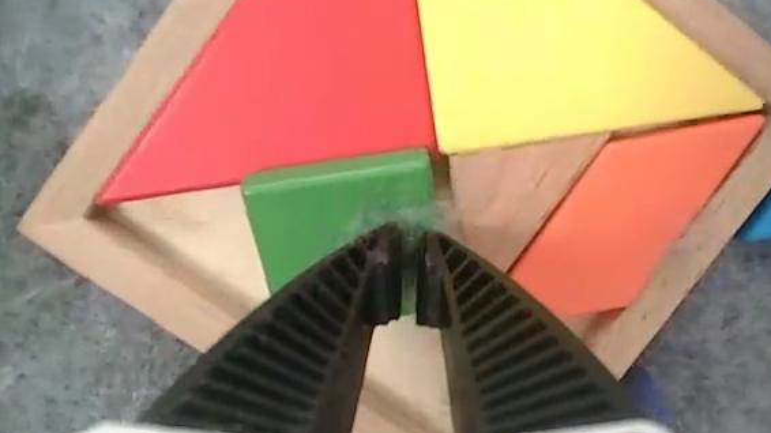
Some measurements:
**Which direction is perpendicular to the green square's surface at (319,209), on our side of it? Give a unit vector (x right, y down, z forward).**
[-0.01, 0.46, -0.89]

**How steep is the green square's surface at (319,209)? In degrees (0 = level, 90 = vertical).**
13°

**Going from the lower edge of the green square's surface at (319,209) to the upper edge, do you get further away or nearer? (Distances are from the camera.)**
nearer

